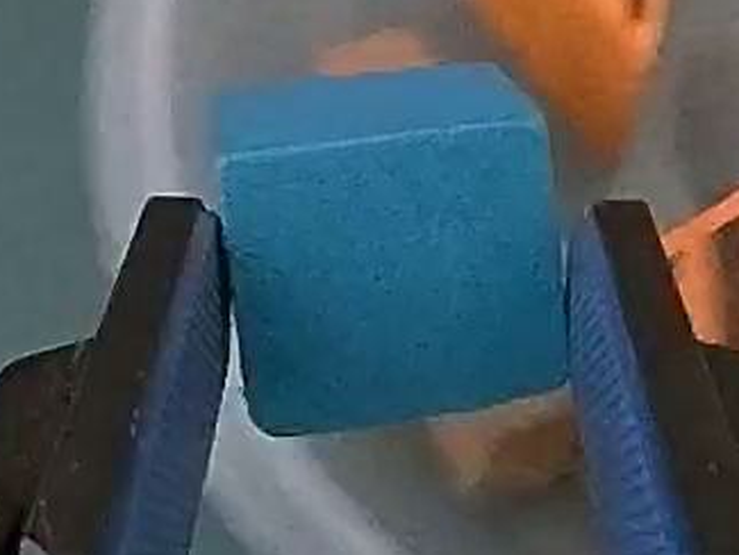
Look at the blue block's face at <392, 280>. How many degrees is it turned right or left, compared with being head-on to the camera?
7 deg right
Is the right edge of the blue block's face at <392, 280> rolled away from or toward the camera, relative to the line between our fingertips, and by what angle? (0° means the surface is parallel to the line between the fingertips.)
6 deg away
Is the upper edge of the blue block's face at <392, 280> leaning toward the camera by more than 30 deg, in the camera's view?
no
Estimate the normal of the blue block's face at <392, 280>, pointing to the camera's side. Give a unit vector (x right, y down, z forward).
[0.09, 0.36, -0.93]
